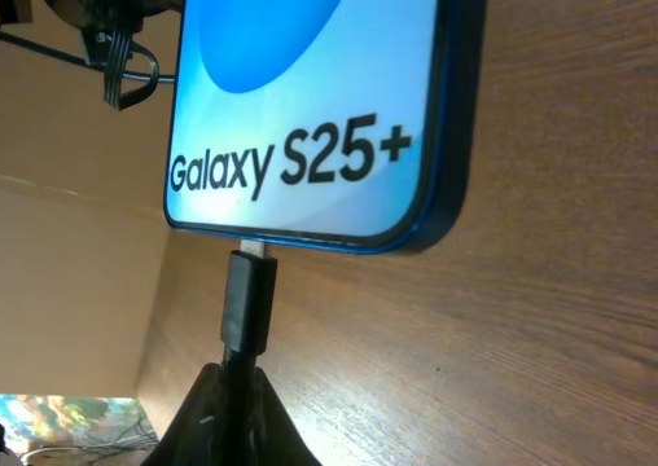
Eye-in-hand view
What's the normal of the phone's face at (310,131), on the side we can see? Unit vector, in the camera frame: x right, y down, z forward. (-0.65, -0.10, -0.75)
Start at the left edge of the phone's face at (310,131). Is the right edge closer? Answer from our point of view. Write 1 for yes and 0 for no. 1
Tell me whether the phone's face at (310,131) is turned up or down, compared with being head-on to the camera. up
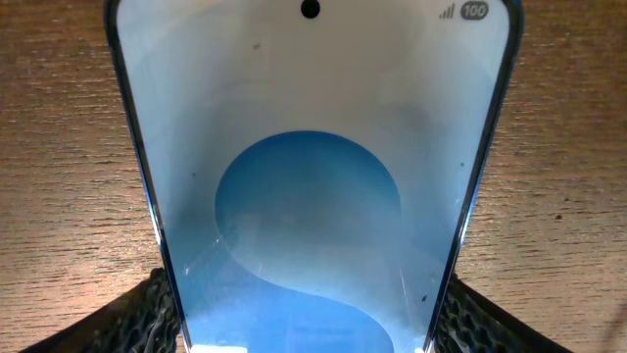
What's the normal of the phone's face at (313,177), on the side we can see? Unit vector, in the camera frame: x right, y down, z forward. (-0.02, 0.45, -0.90)
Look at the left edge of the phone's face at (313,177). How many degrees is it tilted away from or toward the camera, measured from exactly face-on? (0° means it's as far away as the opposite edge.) 1 deg away
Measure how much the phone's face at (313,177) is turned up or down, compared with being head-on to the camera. 27 deg down
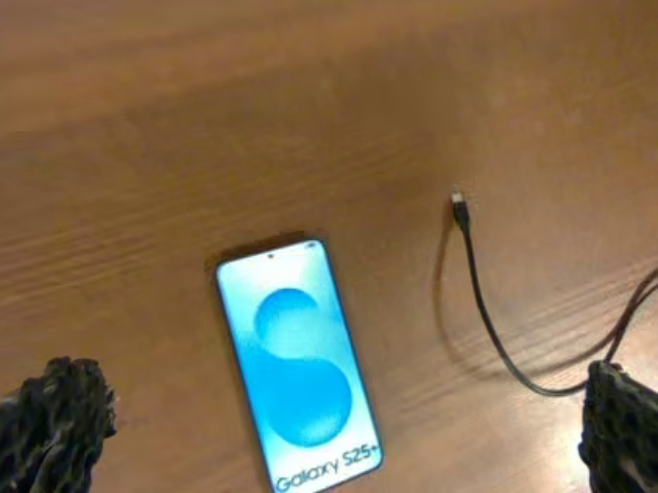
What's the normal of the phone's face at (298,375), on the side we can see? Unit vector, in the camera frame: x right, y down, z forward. (0.22, -0.10, -0.97)
